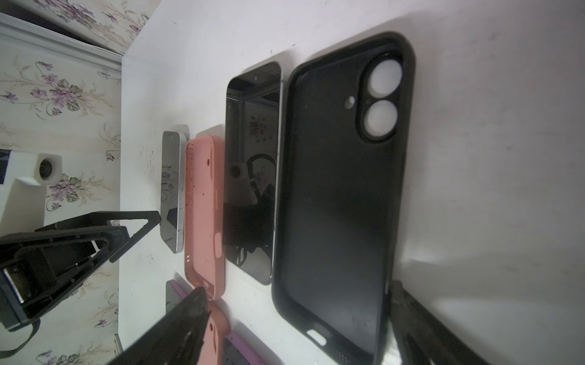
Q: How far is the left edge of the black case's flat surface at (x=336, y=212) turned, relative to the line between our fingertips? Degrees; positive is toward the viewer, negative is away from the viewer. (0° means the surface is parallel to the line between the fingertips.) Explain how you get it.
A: Normal (right, down, forward): [-0.66, 0.01, -0.75]
Line between the fingertips: [1.00, 0.00, -0.01]
Result: -41
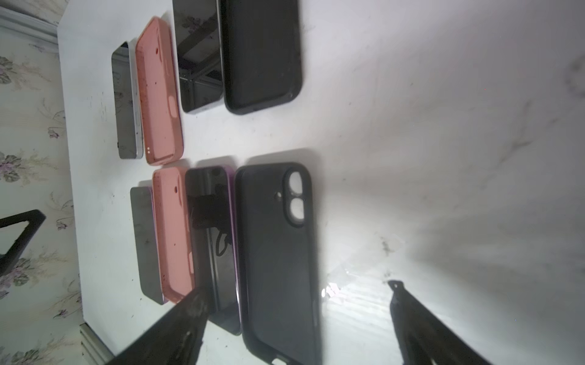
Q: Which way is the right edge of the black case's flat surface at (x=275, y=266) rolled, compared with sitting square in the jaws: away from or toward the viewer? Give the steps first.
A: Normal (right, down, forward): [-0.54, 0.07, -0.84]
Line between the fingertips: [1.00, 0.00, -0.01]
Result: Toward
